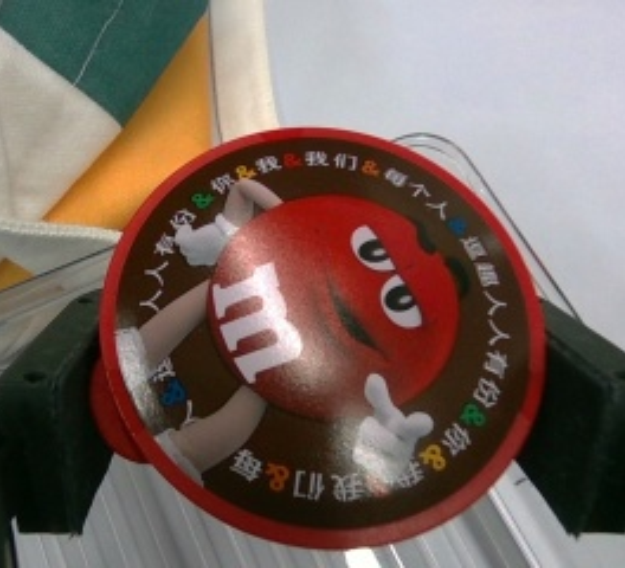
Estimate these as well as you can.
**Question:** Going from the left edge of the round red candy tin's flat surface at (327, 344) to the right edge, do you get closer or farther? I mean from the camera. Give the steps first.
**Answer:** Normal (right, down, forward): [0.13, -0.31, -0.94]
Result: farther

